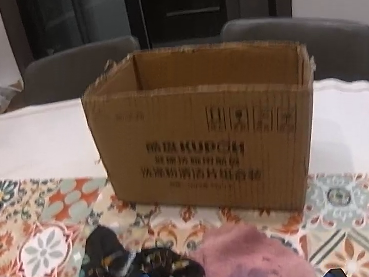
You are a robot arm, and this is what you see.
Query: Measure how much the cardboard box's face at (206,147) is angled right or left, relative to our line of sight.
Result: 15° left
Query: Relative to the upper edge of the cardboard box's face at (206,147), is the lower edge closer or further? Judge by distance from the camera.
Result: further
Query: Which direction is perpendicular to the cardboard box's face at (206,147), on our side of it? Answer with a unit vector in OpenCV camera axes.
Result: [-0.27, 0.56, -0.78]
